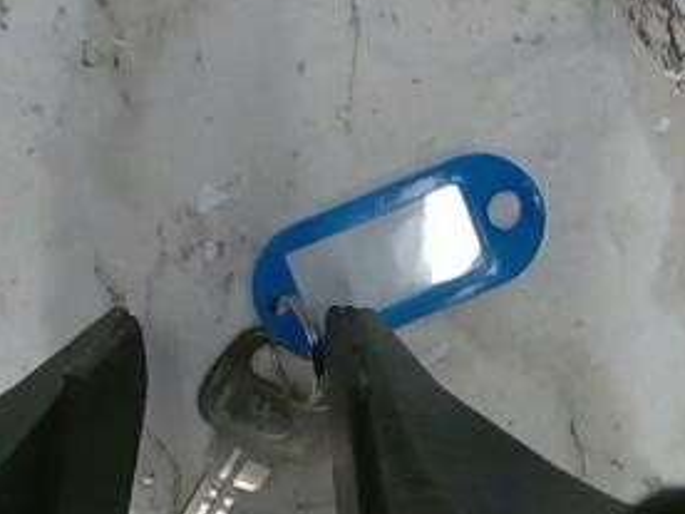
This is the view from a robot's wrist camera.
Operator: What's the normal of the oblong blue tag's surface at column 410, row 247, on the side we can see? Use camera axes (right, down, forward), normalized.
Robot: [0.08, 0.23, -0.97]
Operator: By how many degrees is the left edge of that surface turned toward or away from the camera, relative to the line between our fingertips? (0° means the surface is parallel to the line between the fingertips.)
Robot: 1° toward
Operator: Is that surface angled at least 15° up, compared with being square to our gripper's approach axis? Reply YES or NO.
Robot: YES
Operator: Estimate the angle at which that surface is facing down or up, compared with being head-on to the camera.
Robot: 13° down
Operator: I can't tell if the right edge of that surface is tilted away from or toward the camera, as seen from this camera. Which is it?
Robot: away
